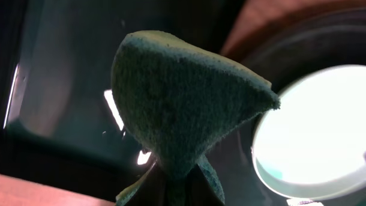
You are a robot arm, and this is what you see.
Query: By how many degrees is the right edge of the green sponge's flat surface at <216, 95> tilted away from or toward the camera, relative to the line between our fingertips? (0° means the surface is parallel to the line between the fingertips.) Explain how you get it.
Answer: Normal (right, down, forward): [0.12, 0.35, -0.93]
Line between the fingertips: [1.00, 0.01, 0.04]
Result: away by 5°
